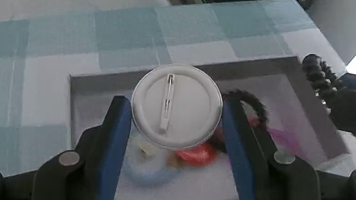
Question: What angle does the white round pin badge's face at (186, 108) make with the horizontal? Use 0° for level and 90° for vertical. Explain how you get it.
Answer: Normal (right, down, forward): [-0.01, -0.31, -0.95]
Up: [0.16, -0.51, -0.85]
Result: 17°

